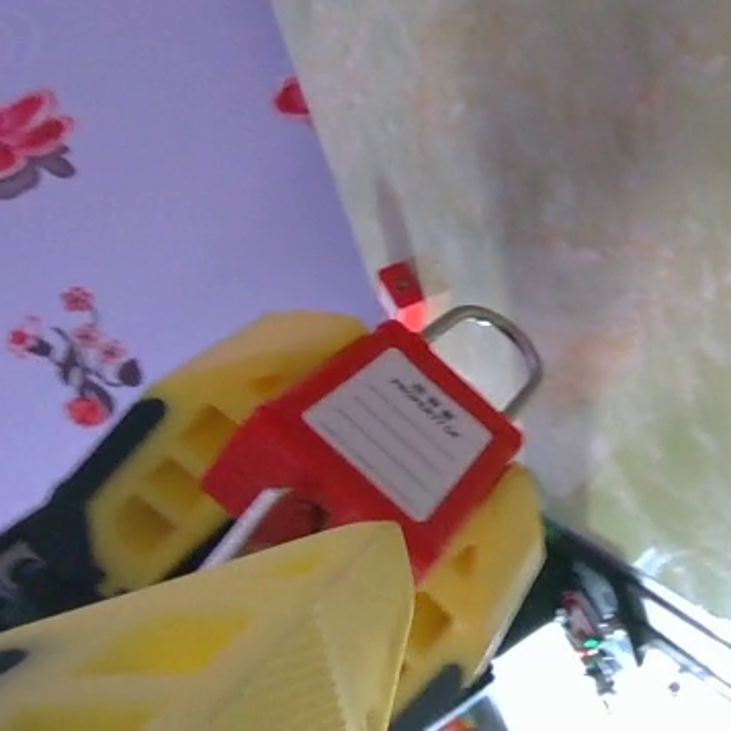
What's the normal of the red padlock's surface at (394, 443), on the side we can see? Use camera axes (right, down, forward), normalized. x=0.44, y=-0.60, z=-0.66
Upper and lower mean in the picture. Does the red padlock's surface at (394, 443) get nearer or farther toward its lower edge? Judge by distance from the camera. nearer
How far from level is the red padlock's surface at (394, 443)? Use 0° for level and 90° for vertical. 60 degrees
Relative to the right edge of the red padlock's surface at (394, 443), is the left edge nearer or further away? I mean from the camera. nearer
